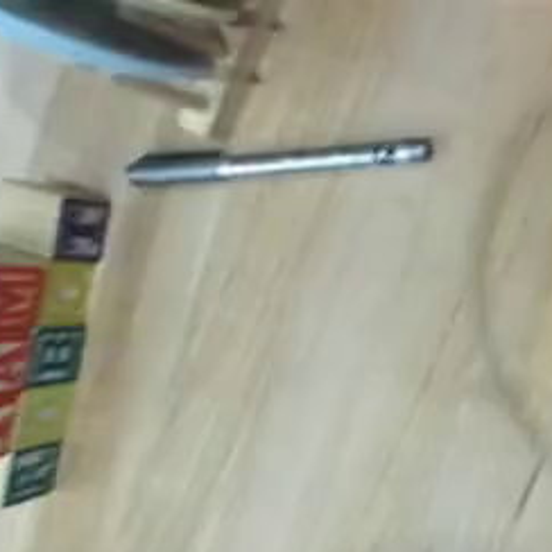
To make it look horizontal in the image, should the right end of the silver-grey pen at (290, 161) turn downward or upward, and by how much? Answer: Turn it 4° down.
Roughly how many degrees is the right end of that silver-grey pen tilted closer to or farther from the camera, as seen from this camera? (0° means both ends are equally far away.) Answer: 28° closer.
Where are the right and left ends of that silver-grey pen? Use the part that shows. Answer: (434, 151) and (126, 172)
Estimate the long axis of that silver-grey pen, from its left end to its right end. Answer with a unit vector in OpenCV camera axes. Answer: x=0.87, y=-0.09, z=-0.49
